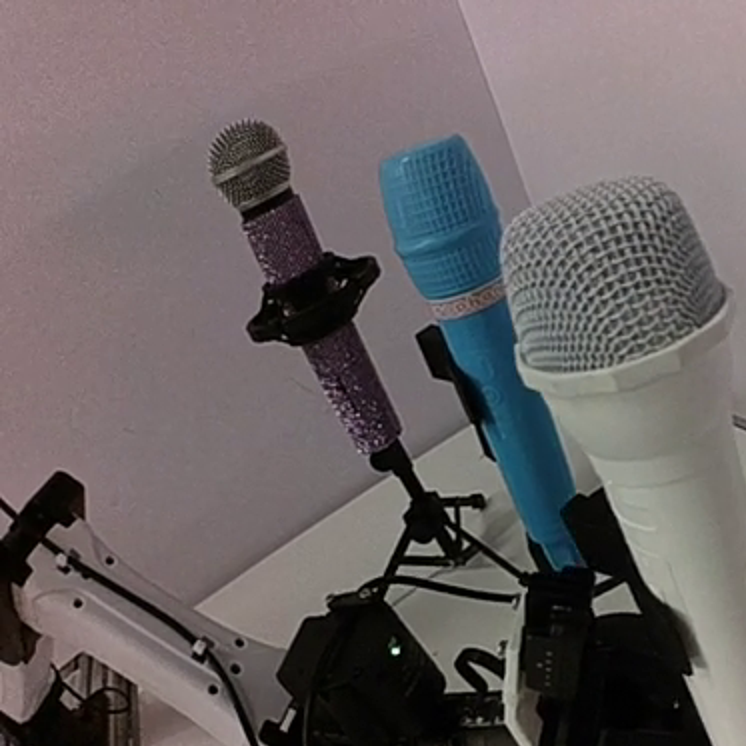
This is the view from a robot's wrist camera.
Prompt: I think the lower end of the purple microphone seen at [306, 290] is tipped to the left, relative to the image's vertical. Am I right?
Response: No.

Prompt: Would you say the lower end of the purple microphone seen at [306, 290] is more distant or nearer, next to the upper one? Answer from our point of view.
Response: More distant.

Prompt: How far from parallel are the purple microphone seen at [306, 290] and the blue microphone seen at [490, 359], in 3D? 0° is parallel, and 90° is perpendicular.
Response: 2°.

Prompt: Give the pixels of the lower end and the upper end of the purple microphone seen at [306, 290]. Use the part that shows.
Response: [388, 451] and [232, 125]

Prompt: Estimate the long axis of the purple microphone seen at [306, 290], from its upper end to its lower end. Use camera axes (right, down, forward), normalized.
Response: (0.43, 0.83, 0.35)

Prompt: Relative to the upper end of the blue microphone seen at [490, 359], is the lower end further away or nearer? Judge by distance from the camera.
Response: Further away.

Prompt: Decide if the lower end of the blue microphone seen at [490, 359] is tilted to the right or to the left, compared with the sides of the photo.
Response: Right.

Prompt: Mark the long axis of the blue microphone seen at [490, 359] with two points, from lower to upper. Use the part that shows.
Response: [572, 569] and [413, 148]

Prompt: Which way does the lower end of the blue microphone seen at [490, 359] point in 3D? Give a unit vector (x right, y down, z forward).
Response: (0.41, 0.83, 0.38)

